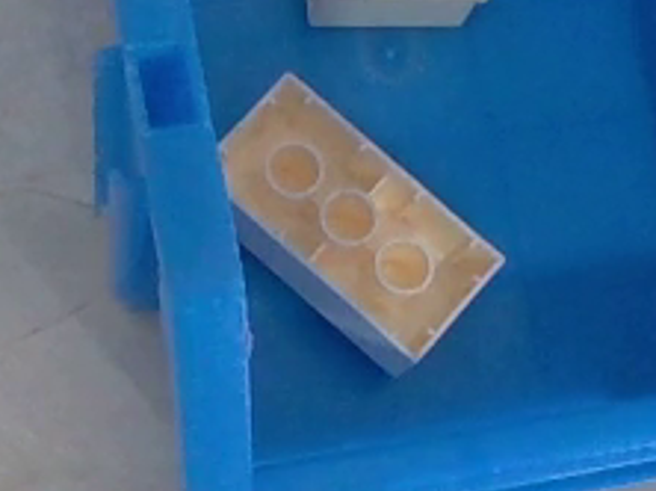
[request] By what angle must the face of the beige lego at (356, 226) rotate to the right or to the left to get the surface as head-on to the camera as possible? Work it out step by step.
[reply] Normal (right, down, forward): [0.18, -0.28, -0.94]
Result: Turn it 12° left
